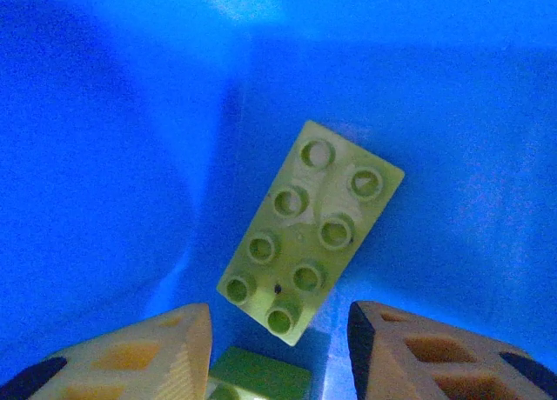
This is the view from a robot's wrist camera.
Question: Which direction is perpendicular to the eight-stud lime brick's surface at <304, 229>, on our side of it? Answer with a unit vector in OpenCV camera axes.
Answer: (-0.33, 0.09, -0.94)

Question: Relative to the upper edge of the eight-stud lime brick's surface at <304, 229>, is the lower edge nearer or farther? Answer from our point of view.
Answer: farther

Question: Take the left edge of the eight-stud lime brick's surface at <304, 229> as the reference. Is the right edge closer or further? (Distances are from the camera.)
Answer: closer

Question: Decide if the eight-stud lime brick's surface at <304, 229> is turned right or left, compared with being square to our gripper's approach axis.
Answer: left

